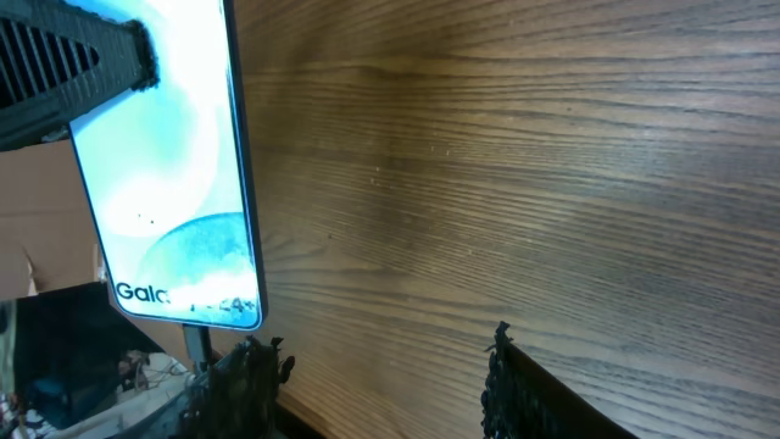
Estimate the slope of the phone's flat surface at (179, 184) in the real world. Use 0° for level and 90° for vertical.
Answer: 30°
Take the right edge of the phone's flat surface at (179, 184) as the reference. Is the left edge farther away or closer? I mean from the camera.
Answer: farther away
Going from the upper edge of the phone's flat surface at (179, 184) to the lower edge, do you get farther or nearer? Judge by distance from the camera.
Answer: farther
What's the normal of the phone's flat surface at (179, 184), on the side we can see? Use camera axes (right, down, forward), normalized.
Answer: [-0.17, 0.34, -0.92]
